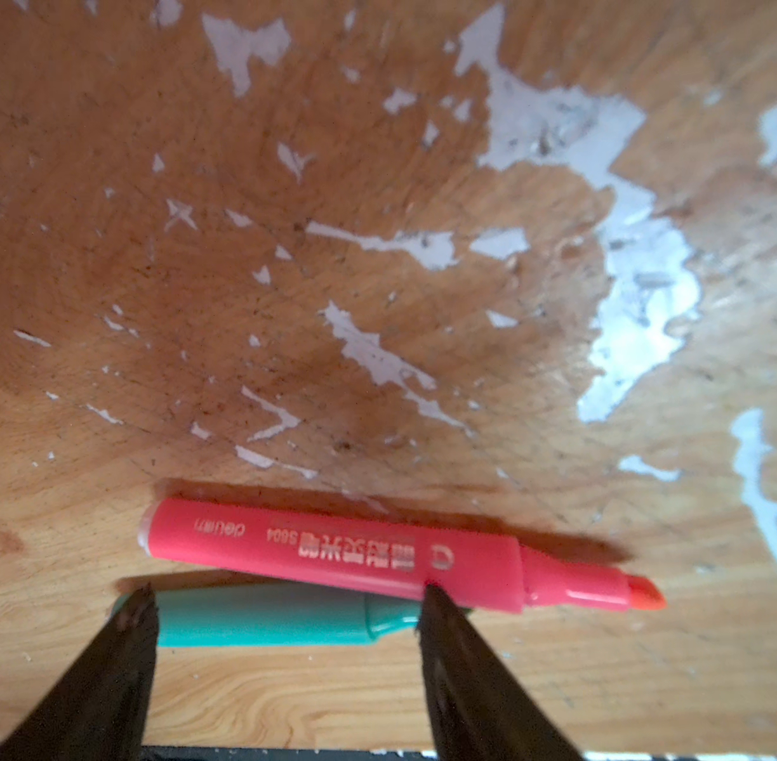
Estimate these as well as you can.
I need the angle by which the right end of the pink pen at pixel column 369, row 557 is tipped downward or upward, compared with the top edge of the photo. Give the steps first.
Ends: right column 664, row 598; left column 141, row 524
Result: Down by 8°.
